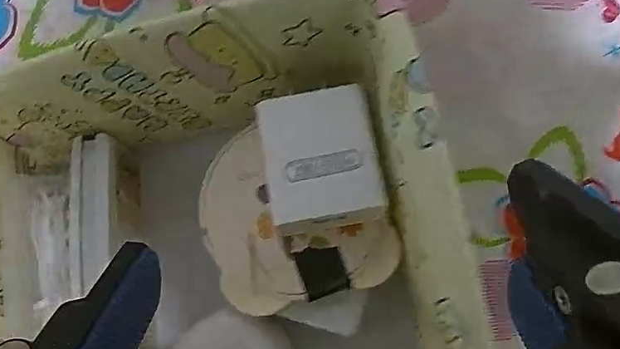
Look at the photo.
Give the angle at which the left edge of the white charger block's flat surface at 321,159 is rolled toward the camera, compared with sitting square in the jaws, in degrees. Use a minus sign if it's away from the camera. -5
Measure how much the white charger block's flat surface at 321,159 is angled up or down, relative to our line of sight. 15° up
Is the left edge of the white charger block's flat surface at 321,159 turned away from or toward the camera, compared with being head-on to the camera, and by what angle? 5° away from the camera
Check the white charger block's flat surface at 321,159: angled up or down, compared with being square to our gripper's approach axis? up
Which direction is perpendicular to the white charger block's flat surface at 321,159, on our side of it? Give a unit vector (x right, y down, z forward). (-0.11, -0.23, -0.97)
